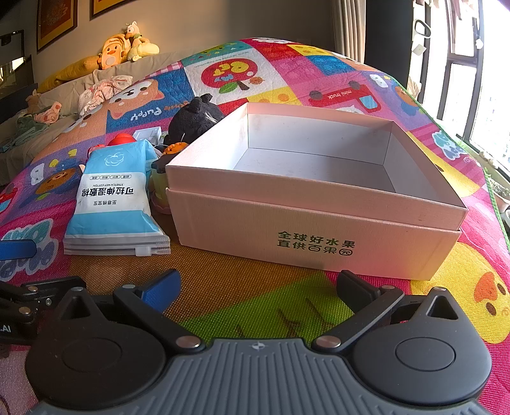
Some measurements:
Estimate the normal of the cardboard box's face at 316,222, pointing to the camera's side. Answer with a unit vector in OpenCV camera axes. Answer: [-0.23, 0.53, -0.82]
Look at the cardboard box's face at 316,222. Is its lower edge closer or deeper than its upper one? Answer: deeper
